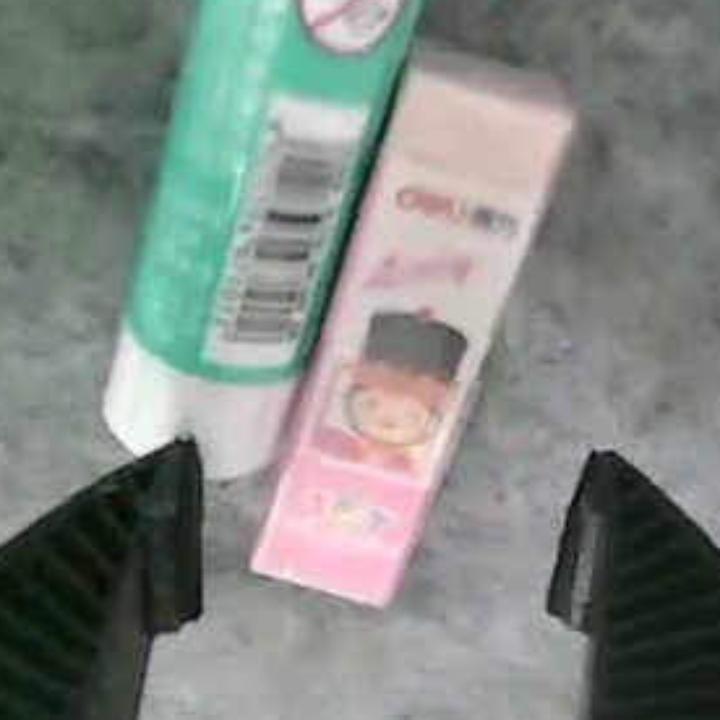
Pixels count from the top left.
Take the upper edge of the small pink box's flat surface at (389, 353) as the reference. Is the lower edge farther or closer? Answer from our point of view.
farther
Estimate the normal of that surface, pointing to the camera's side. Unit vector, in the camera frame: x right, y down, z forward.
(0.01, 0.53, -0.85)
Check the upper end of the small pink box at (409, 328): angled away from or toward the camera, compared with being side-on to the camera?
toward
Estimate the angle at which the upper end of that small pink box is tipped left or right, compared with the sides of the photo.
right by 19°
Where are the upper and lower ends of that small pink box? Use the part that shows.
(498, 62) and (320, 594)
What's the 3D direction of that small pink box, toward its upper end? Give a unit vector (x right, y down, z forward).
(0.26, -0.82, -0.51)
